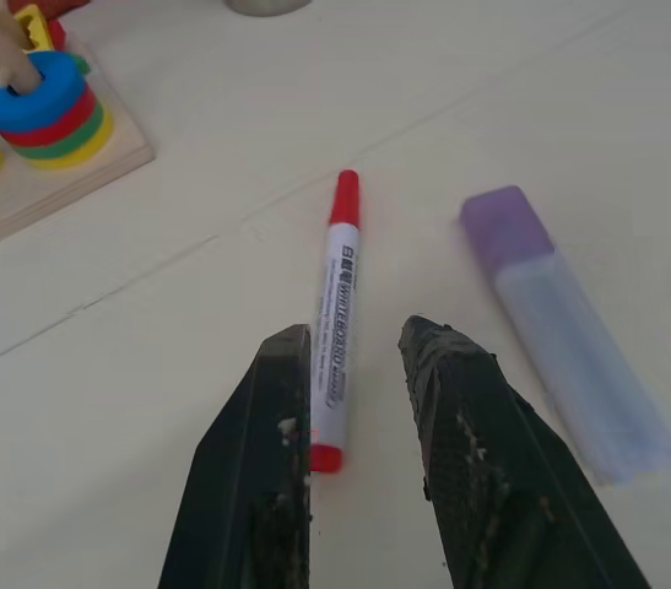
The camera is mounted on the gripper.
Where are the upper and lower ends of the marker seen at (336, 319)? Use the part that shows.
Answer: (349, 170) and (323, 472)
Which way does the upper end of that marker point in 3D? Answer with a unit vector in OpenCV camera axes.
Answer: (0.08, -0.86, 0.50)
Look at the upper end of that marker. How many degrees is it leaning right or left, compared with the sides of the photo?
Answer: 5° right
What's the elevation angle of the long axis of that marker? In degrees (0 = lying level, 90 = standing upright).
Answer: 0°
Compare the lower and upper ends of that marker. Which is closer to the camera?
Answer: the lower end
